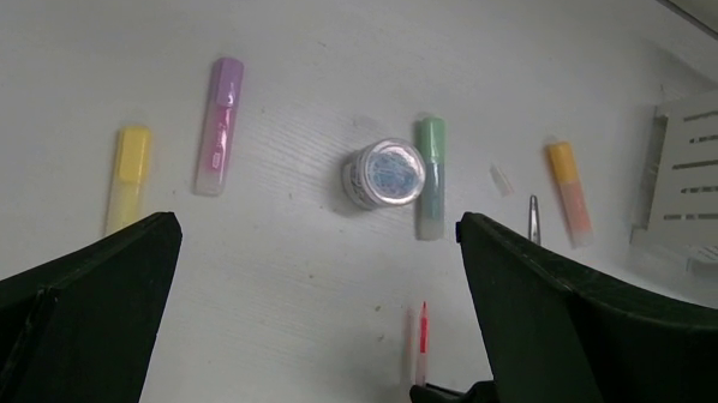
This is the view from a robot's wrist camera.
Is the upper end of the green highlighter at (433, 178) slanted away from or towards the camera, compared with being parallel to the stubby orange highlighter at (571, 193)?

Away

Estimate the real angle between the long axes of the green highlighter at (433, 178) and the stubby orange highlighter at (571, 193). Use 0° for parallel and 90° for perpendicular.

19 degrees

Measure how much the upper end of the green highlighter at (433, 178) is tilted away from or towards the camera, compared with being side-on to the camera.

Away by 3 degrees

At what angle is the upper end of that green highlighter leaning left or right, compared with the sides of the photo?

0 degrees

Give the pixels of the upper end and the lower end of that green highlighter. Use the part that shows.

(433, 116) and (432, 240)

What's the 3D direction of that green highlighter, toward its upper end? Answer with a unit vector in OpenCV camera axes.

(0.02, -1.00, 0.00)

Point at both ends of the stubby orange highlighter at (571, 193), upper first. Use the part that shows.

(556, 142) and (585, 245)

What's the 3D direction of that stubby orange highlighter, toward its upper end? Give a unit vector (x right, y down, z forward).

(-0.28, -0.95, -0.10)

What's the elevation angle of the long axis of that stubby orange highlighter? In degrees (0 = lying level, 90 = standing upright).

3 degrees

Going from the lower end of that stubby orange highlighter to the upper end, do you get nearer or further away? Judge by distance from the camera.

Nearer

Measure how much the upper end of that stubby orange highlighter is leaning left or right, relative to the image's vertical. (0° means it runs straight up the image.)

Left by 16 degrees

